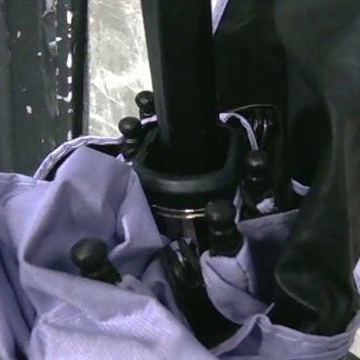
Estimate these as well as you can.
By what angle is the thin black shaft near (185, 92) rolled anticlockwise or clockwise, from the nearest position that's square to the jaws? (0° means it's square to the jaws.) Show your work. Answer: Ends: upper (180, 0); lower (190, 174)
Axis, lower to upper (right, down, forward): [-0.06, -0.98, -0.19]
Fingers: [0.09, -0.66, 0.74]
Result: 2 degrees anticlockwise
